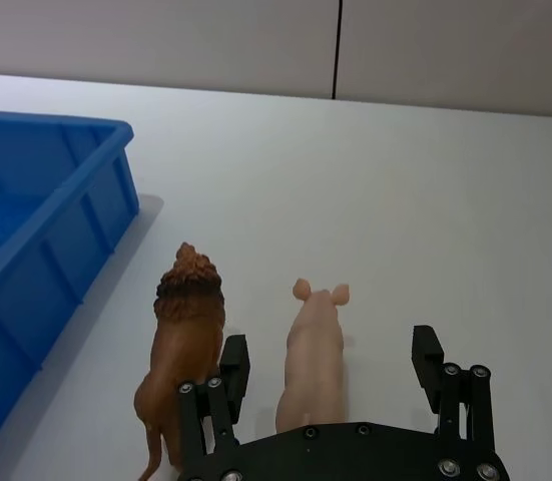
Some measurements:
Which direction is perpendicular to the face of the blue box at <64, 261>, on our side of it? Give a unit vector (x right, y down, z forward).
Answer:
[0.99, 0.12, -0.05]
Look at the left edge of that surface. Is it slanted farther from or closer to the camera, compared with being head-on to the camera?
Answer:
Closer to the camera
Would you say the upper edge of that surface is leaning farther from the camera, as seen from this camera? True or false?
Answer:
False
